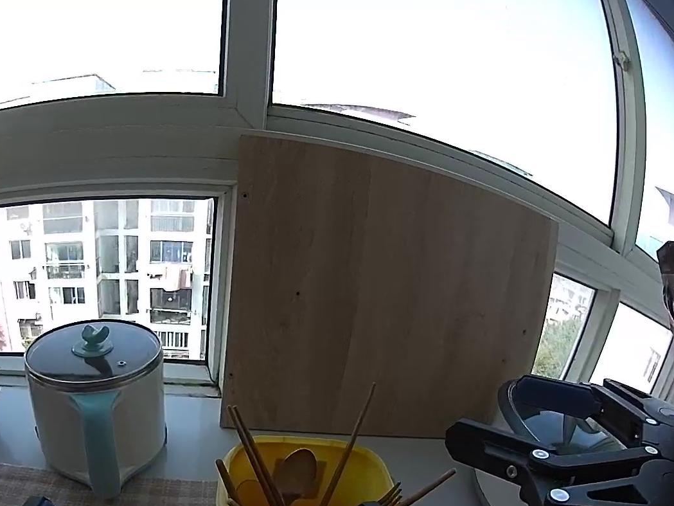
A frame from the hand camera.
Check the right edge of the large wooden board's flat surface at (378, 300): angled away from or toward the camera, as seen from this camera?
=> Away.
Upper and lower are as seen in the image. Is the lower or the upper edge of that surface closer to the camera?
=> Upper.
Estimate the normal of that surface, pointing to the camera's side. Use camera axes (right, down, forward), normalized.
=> x=0.28, y=0.07, z=-0.96
